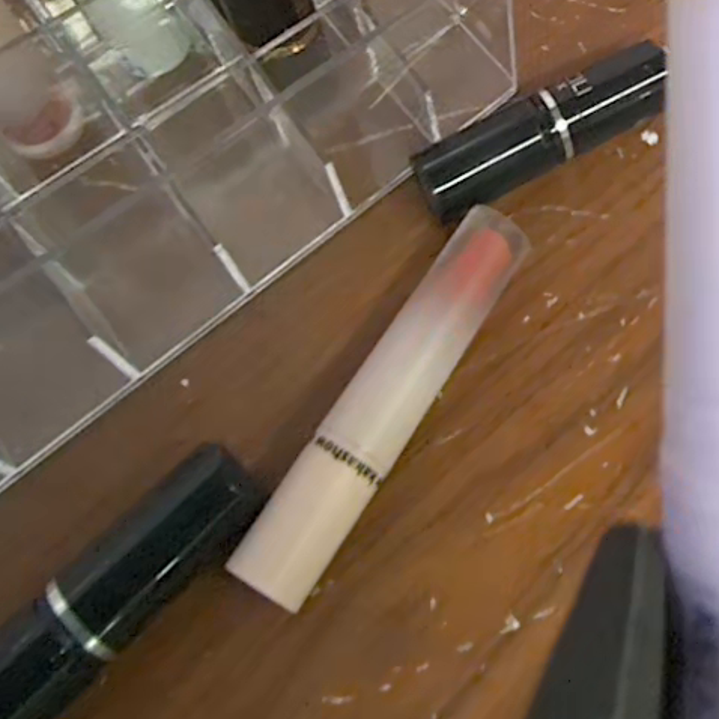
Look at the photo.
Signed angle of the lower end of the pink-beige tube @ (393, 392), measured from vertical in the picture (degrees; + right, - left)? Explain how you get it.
Ends: lower (260, 594); upper (507, 220)
Result: -33
